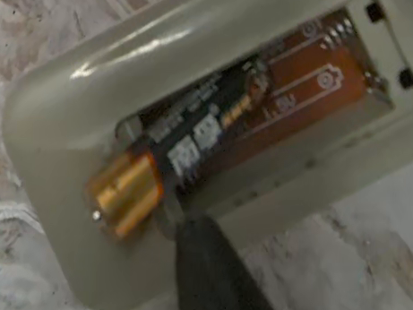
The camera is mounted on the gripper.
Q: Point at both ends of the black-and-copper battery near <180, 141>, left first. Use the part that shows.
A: <95, 222> and <262, 62>
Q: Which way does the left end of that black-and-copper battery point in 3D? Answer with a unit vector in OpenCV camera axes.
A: (-0.75, 0.66, -0.05)
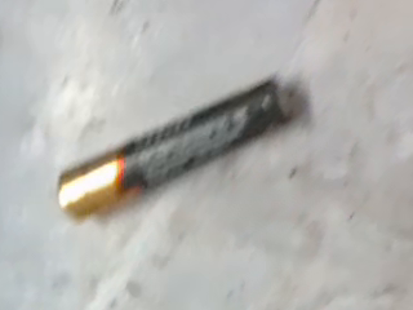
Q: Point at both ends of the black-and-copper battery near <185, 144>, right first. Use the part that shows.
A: <296, 91> and <58, 203>
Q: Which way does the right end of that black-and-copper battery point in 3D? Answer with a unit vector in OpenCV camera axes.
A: (0.90, -0.39, -0.21)
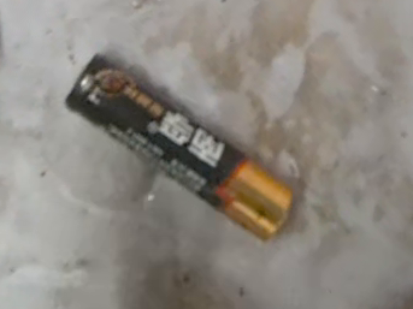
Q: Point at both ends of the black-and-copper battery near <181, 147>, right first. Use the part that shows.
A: <284, 222> and <81, 74>
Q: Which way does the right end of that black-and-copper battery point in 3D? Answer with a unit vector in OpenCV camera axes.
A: (0.83, 0.54, 0.16)
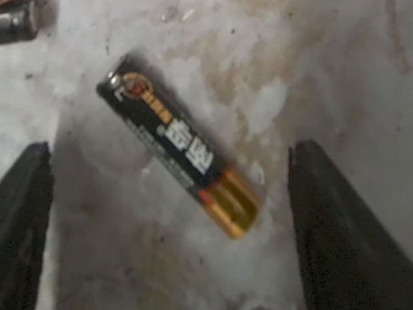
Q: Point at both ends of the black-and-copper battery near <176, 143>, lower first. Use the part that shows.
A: <250, 227> and <112, 69>
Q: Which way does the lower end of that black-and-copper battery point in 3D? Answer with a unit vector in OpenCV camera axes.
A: (0.67, 0.64, 0.37)
